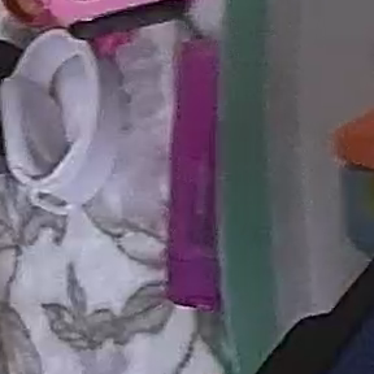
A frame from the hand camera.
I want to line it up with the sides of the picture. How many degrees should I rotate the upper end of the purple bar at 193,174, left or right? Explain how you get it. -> Ends: upper 202,36; lower 196,311
Result: Turn it 1 deg left.
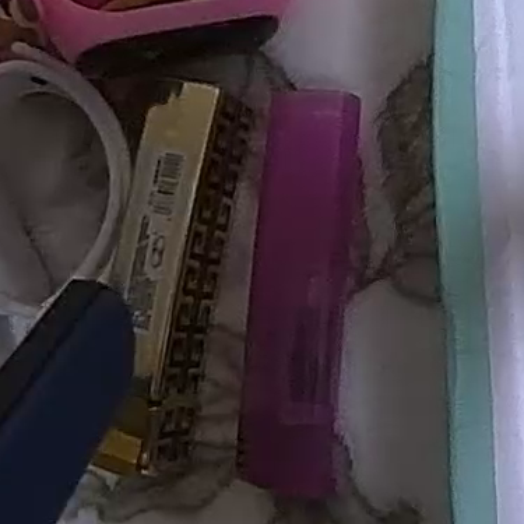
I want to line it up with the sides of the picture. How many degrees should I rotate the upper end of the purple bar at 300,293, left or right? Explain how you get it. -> Ends: upper 324,89; lower 281,496
Result: Turn it 6 deg left.
